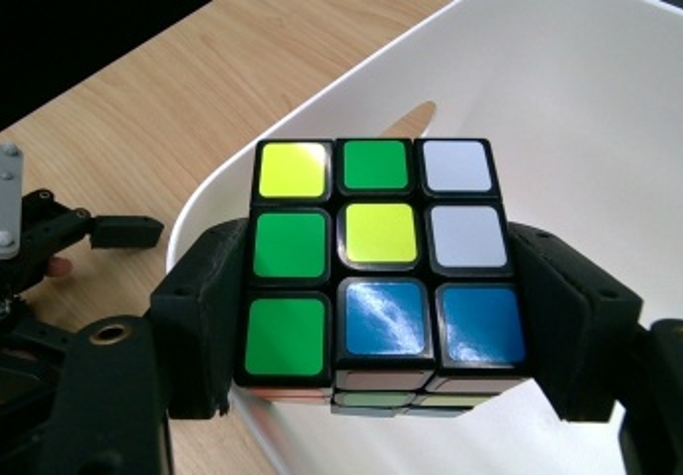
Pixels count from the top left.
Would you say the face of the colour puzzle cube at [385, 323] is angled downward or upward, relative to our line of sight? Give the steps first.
Normal (right, down, forward): [-0.01, -0.45, -0.89]
Result: up
